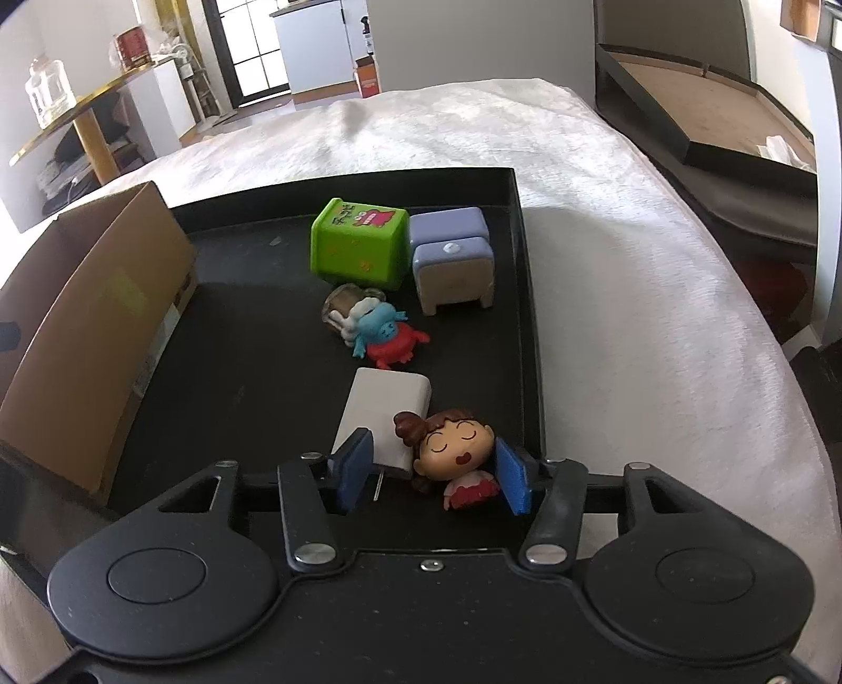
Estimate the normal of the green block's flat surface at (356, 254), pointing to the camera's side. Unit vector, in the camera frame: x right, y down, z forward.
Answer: x=-0.24, y=0.44, z=-0.87
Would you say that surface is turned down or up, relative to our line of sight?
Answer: down
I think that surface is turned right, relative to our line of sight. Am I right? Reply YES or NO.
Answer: NO
